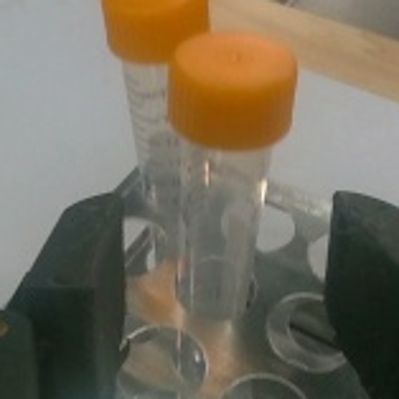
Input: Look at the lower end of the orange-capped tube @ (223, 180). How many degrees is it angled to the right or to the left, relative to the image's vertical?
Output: to the left by 6°
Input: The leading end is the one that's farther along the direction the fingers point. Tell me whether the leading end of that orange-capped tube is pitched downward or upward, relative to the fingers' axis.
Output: downward
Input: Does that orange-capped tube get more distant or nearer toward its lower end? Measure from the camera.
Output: more distant
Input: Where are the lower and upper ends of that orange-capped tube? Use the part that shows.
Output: (208, 316) and (239, 35)
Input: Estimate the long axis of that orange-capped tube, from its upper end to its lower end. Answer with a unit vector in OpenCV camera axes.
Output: [-0.05, 0.72, 0.70]
